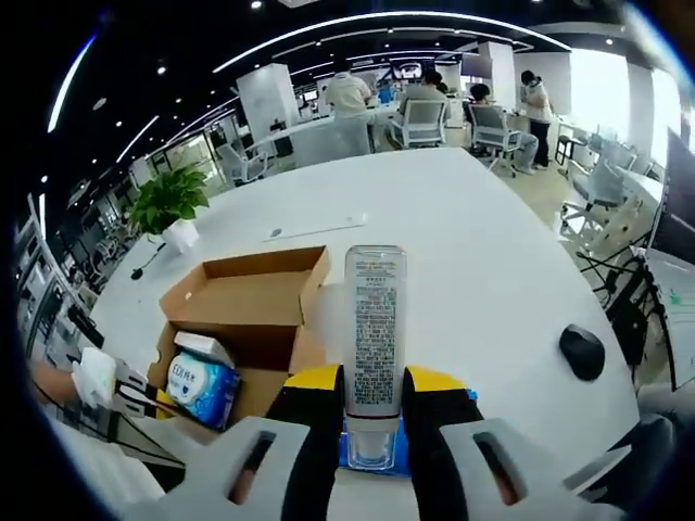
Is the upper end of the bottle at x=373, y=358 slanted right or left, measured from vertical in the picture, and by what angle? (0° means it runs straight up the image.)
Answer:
1° right
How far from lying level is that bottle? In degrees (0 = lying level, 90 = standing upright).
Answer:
39°
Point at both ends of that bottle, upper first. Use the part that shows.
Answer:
x=375, y=245 and x=370, y=469
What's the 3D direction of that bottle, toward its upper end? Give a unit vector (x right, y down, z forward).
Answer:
[0.03, -0.99, 0.14]
